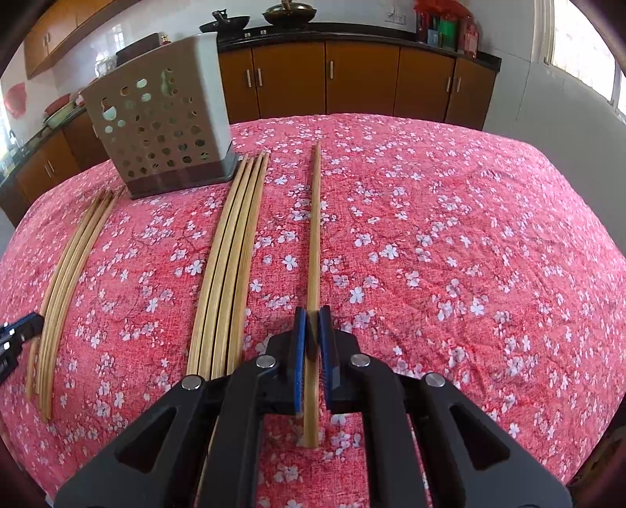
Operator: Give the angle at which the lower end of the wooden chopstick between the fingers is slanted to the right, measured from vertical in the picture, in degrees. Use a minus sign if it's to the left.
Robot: -2
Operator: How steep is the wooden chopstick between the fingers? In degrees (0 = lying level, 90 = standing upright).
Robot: 0 deg.
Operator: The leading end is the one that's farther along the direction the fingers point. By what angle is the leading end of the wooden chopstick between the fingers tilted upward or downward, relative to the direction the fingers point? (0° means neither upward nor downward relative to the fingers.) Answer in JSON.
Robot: {"direction": "up", "degrees": 37}
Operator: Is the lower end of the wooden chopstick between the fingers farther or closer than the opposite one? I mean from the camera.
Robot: Closer.
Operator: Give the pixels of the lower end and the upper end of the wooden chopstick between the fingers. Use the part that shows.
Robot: (309, 447) and (317, 142)
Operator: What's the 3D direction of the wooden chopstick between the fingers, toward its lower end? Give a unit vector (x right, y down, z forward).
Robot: [-0.02, 0.79, -0.61]
